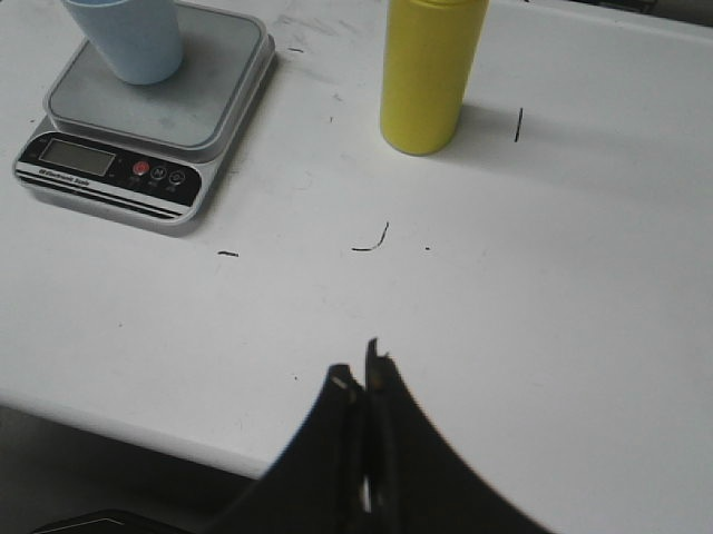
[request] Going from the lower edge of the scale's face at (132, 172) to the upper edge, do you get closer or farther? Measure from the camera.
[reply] farther
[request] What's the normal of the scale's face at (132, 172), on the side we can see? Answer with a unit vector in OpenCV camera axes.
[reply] (-0.02, -0.33, -0.94)
